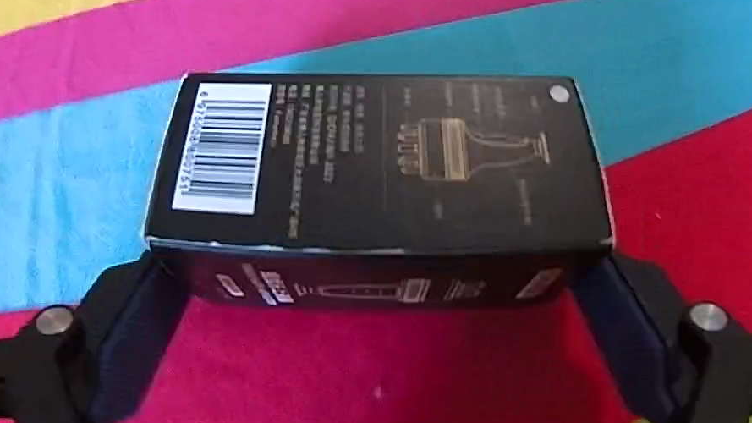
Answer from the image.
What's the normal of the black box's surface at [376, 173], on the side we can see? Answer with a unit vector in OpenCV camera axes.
[0.01, -0.39, -0.92]

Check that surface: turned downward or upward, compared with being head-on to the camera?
Upward.

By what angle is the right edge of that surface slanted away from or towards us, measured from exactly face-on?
Away from us by 1°.

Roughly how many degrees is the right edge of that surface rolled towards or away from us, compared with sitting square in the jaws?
Away from us by 1°.

